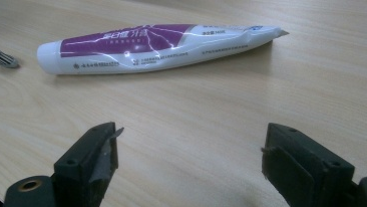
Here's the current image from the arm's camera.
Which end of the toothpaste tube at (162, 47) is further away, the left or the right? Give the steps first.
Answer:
Ends: right (286, 33); left (38, 61)
Axis, left to right (right, down, forward): [0.99, -0.05, -0.14]
Result: The left end.
